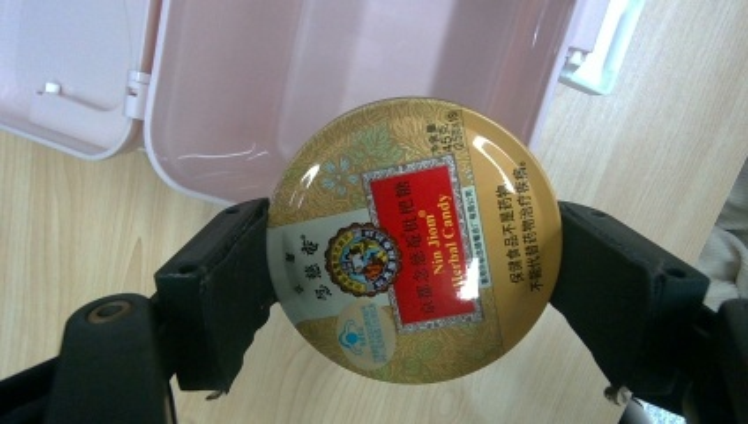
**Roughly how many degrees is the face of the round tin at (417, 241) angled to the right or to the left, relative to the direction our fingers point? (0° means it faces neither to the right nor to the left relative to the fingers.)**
2 degrees to the left

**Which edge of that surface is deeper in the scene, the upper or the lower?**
The lower edge

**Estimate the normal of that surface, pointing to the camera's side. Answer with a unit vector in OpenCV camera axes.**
x=-0.04, y=0.18, z=-0.98

